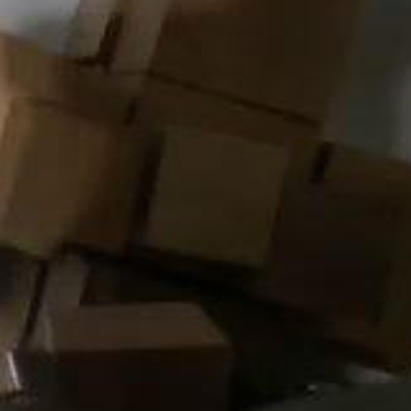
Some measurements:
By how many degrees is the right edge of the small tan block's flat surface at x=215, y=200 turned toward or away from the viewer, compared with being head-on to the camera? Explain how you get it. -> Normal (right, down, forward): [0.29, 0.03, -0.96]
Result: 17° away.
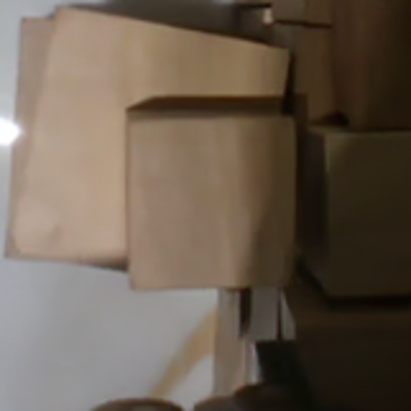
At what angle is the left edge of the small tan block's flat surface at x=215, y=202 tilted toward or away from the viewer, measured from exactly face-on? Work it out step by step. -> Normal (right, down, forward): [-0.11, 0.29, -0.95]
Result: 6° away.
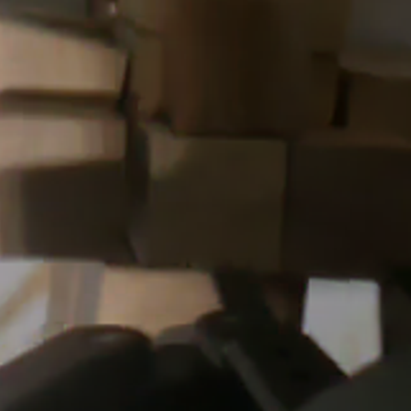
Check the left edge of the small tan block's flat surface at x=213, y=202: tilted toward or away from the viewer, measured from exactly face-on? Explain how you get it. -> Normal (right, down, forward): [0.19, 0.23, -0.95]
Result: Toward.
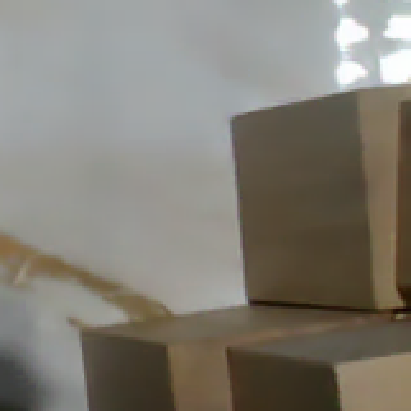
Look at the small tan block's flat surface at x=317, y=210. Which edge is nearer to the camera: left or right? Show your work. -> Normal (right, down, forward): [-0.88, 0.10, -0.47]
Result: Right.
